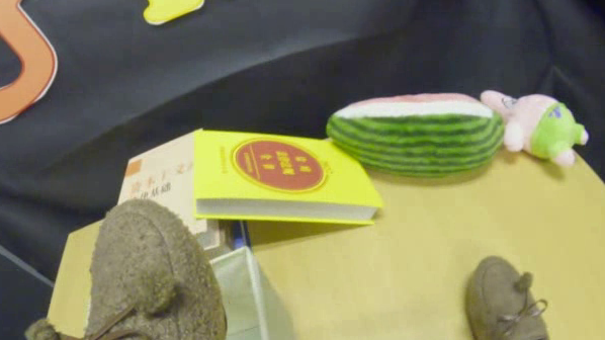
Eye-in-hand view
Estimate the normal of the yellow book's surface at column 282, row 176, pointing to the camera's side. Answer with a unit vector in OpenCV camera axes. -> [0.30, -0.78, -0.55]
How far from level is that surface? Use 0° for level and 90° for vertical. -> 31°.
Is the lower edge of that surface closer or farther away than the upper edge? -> Closer.
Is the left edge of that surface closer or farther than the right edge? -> Closer.
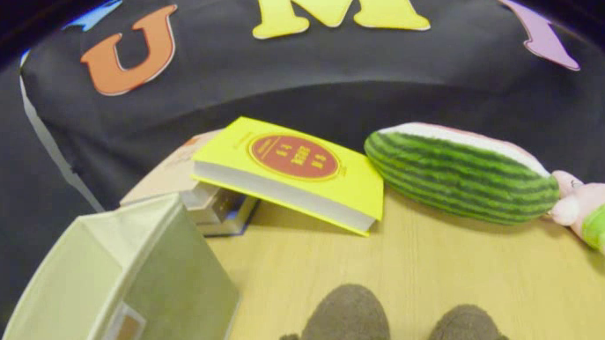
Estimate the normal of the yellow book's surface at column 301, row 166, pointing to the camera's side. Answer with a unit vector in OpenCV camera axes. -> [0.32, -0.76, -0.56]
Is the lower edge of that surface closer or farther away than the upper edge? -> Closer.
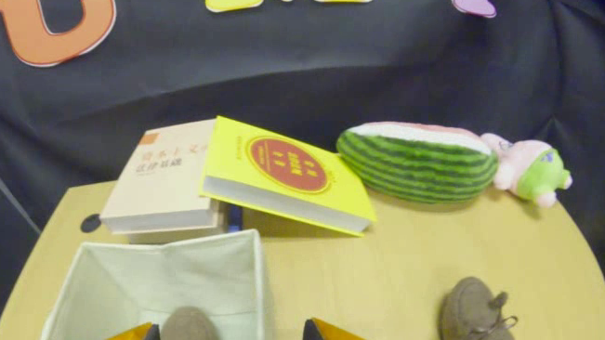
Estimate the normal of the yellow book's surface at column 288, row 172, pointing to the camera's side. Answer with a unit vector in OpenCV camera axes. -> [0.49, -0.72, -0.49]
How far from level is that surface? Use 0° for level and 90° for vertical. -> 31°.
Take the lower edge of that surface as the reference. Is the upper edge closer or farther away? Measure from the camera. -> Farther away.
